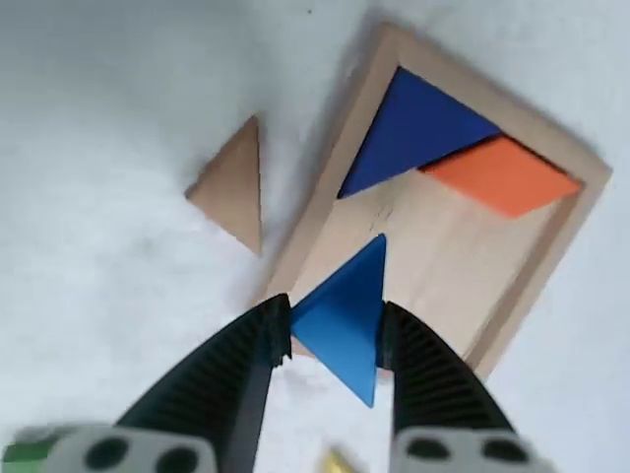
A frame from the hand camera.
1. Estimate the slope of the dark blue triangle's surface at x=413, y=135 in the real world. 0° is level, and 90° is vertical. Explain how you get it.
Normal (right, down, forward): [0.29, 0.39, -0.87]
Up: [0.31, 0.36, -0.88]
Result: 2°.
